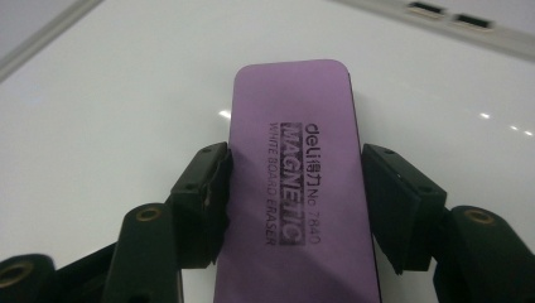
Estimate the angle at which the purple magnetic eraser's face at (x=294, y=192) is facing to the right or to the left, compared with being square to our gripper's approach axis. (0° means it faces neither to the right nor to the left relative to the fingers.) 10 deg left
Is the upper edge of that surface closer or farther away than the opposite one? Farther away
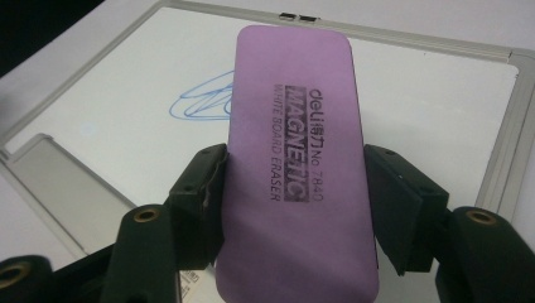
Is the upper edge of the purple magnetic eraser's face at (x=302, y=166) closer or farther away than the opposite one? Farther away
